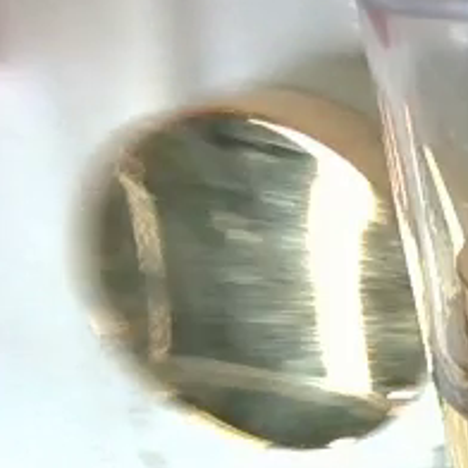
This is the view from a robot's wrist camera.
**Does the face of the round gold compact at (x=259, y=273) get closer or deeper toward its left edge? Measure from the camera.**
deeper

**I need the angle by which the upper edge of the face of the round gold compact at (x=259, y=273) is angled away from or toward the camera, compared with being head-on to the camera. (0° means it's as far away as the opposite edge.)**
21 deg toward

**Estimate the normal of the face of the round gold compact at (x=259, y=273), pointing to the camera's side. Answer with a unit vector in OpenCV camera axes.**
[-0.43, 0.30, -0.85]

